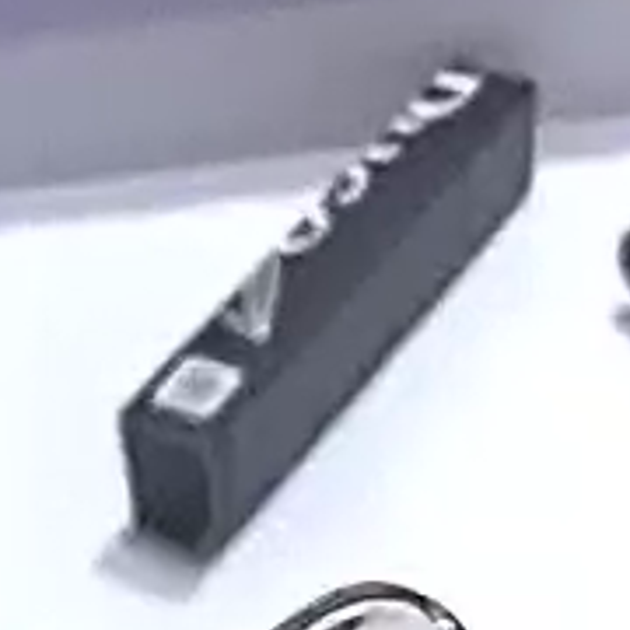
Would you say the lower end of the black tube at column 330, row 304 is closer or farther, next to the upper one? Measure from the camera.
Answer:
Closer.
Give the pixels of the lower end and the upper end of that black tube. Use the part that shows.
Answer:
column 133, row 530 and column 525, row 77
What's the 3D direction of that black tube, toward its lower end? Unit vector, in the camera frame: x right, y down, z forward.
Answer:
[-0.51, 0.59, -0.63]
